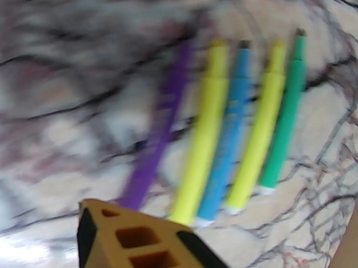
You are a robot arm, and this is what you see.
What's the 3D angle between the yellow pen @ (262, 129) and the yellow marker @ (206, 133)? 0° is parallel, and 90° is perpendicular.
7°
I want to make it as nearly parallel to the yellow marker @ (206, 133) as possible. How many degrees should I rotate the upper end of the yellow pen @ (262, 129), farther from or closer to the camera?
Turn it 5° closer to the camera
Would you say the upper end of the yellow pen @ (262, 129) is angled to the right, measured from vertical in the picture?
Yes
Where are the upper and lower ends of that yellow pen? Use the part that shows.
(279, 41) and (232, 213)
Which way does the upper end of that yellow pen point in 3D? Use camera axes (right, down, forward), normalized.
(0.30, -0.95, 0.01)
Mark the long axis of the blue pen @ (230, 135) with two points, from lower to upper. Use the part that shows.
(202, 226) and (245, 40)
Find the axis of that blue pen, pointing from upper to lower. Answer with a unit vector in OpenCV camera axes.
(-0.21, 0.98, 0.05)
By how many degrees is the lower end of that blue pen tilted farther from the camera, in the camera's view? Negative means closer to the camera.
2
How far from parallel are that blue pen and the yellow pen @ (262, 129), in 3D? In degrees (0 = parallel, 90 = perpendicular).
7°
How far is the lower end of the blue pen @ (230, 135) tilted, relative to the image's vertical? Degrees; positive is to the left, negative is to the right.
13
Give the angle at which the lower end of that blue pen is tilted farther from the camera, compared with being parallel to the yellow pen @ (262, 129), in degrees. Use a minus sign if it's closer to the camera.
5
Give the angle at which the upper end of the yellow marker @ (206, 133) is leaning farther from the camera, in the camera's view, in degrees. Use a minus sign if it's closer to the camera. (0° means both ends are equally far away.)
-3
